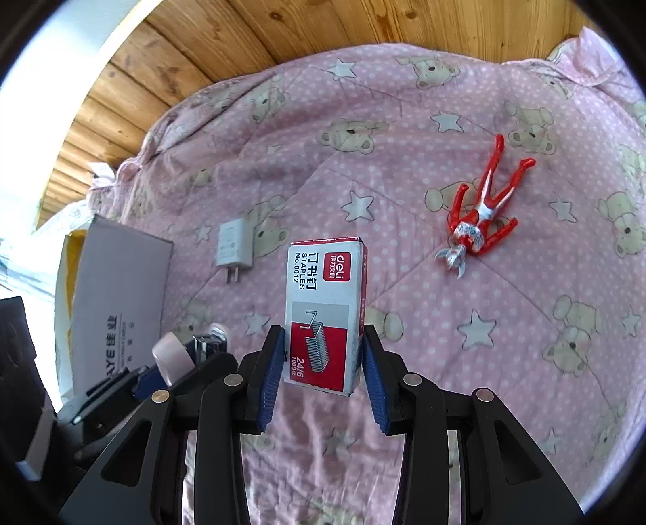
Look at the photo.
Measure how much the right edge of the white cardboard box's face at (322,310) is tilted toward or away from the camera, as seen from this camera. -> Toward by 26 degrees.
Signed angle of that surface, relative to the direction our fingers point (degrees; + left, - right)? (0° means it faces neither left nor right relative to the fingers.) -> 28
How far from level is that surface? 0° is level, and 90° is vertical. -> 6 degrees.
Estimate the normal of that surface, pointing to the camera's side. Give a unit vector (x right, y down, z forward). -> (-0.43, -0.13, -0.89)
